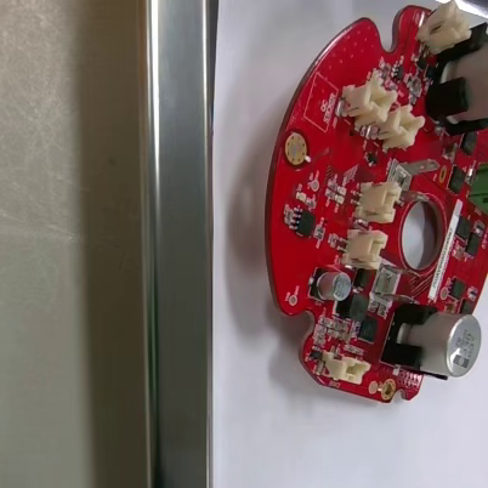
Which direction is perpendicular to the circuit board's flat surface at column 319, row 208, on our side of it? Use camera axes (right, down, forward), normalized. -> [0.59, -0.05, -0.81]
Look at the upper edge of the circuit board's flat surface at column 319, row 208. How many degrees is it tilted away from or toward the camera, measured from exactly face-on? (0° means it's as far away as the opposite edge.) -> 7 degrees away
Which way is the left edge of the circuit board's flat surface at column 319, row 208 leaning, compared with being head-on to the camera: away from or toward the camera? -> toward
